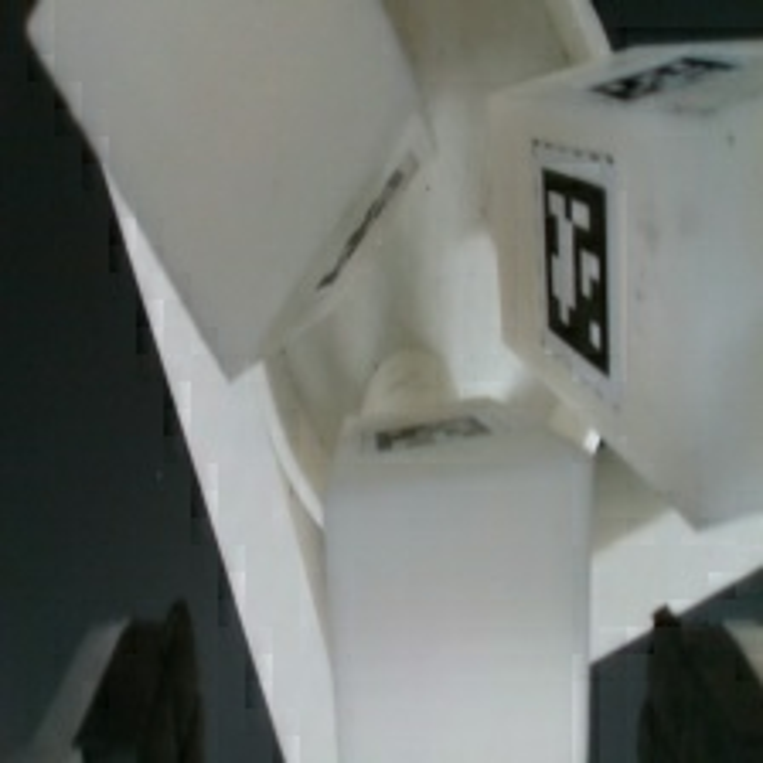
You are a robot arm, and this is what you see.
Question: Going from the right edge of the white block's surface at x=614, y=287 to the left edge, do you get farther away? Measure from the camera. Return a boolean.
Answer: true

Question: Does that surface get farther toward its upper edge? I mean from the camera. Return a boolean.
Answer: false

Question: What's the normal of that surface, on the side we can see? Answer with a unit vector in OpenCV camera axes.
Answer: (-0.95, 0.28, -0.14)

